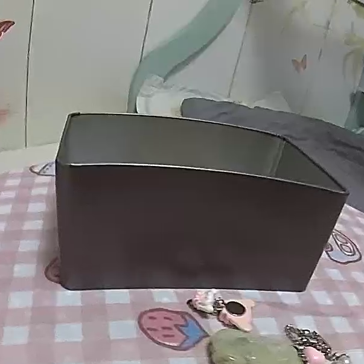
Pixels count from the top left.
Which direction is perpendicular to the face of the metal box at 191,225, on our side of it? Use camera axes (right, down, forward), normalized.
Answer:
(0.20, 0.42, -0.89)
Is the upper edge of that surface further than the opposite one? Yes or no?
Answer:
No.
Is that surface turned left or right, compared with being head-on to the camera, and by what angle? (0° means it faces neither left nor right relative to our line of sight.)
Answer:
14 deg right.
